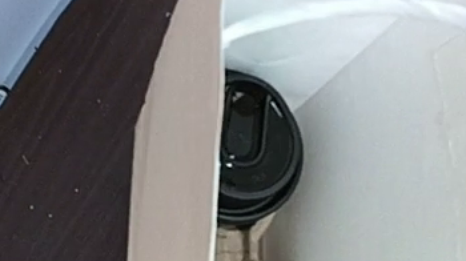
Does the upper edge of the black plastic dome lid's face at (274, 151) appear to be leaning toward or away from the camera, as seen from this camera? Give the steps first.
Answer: Normal (right, down, forward): x=0.23, y=-0.21, z=-0.95
Result: Away.
